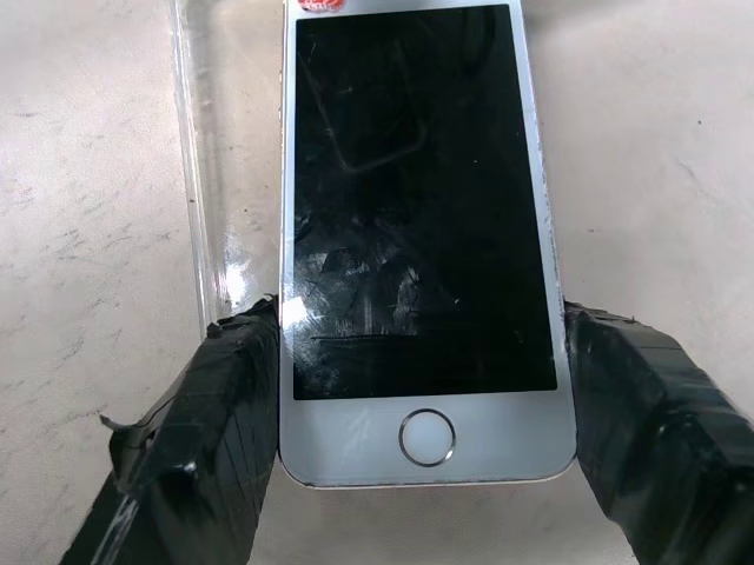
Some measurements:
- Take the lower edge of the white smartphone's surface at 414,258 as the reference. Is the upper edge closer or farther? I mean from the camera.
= farther
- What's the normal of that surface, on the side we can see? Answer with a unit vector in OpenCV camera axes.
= [-0.05, -0.23, -0.97]
